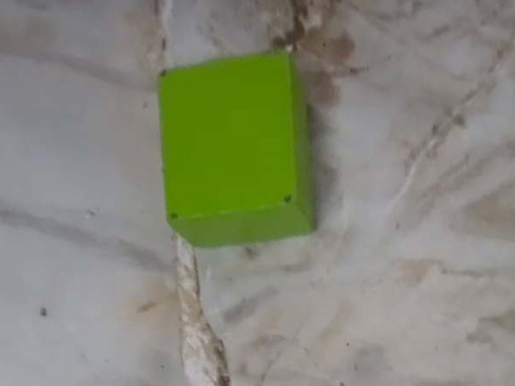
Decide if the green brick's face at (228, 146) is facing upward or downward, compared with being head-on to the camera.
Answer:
up
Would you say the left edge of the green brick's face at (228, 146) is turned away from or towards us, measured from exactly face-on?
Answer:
away
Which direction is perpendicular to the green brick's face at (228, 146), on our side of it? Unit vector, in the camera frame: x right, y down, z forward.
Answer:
(-0.31, -0.41, -0.86)
